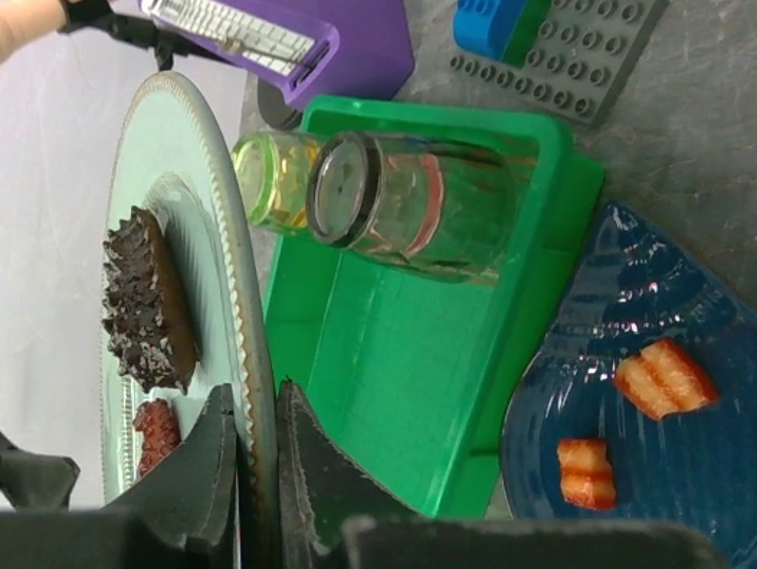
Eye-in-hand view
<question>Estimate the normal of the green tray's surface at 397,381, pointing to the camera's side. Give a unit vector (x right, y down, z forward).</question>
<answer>(-0.77, -0.08, -0.63)</answer>
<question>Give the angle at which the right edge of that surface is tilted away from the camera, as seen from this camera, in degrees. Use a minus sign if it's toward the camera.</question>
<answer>-49</answer>
